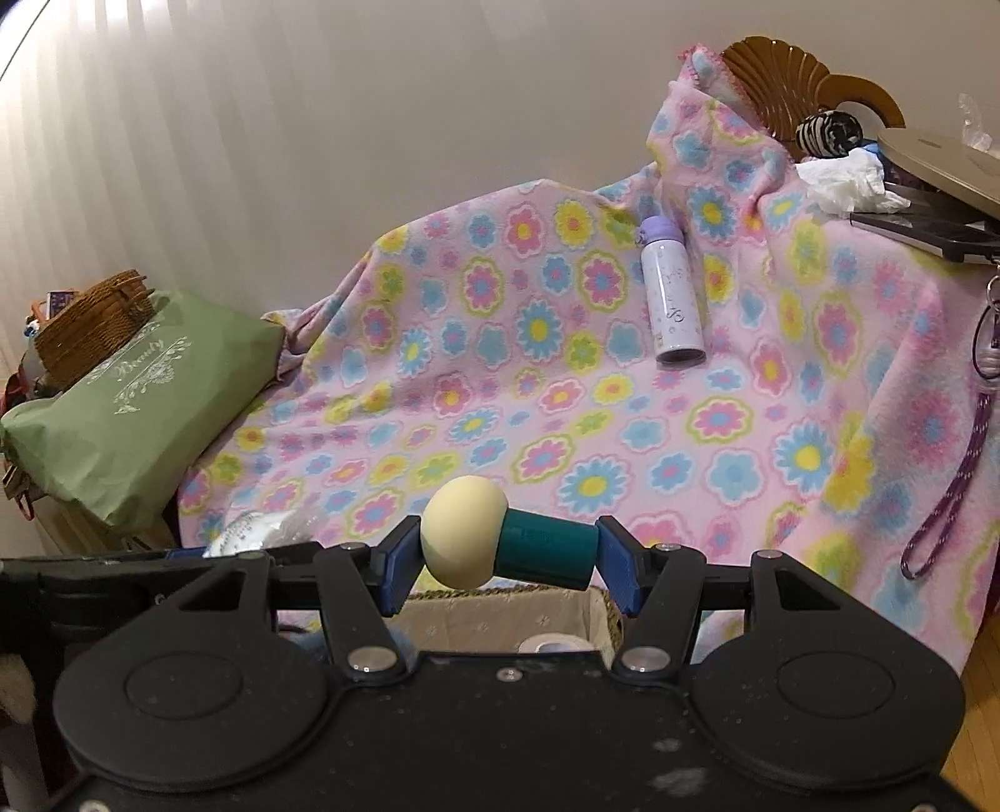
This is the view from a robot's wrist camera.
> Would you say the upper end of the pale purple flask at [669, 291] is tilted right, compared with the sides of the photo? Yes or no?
no
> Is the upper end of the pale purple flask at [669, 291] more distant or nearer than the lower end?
more distant
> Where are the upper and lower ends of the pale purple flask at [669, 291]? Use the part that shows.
[653, 216] and [682, 367]
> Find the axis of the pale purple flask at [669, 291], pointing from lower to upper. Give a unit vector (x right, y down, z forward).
x=-0.04, y=-0.97, z=0.23
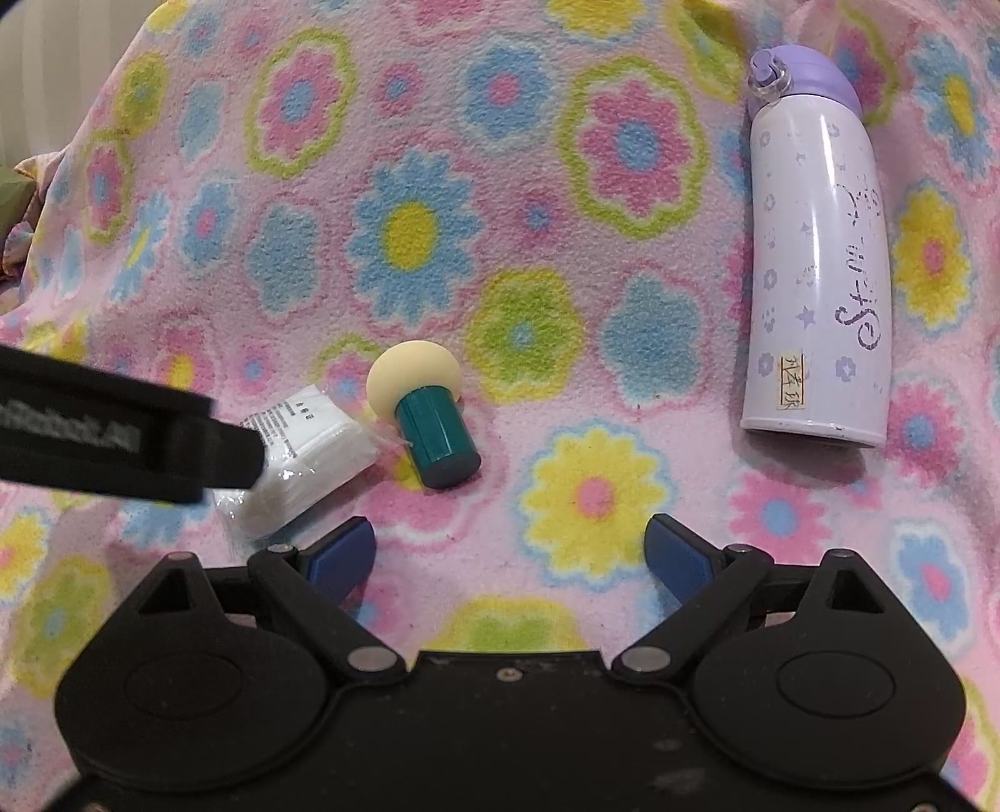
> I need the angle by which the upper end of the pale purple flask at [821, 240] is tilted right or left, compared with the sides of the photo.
left by 3°
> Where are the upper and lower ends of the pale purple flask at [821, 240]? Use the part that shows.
[792, 44] and [812, 439]
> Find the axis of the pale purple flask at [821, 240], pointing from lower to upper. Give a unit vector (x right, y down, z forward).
x=0.18, y=-0.98, z=0.04
